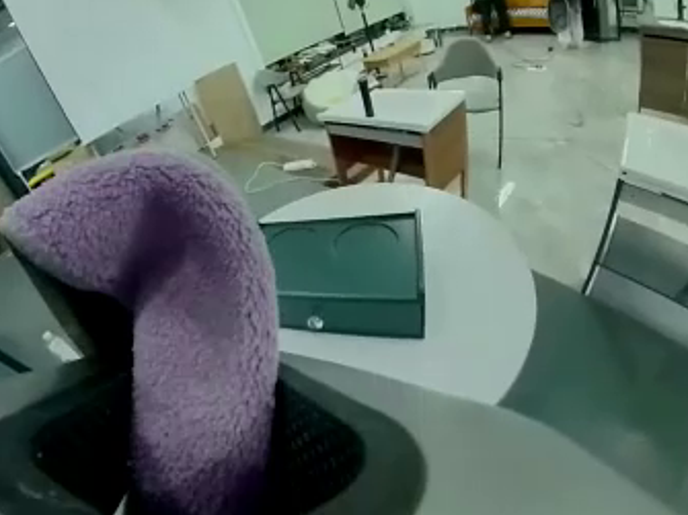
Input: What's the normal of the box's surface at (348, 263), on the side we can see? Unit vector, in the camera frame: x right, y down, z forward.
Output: x=-0.17, y=-0.71, z=-0.68
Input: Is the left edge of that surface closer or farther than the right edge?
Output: Farther
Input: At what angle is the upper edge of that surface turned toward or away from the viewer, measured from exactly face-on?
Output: Away by 45 degrees
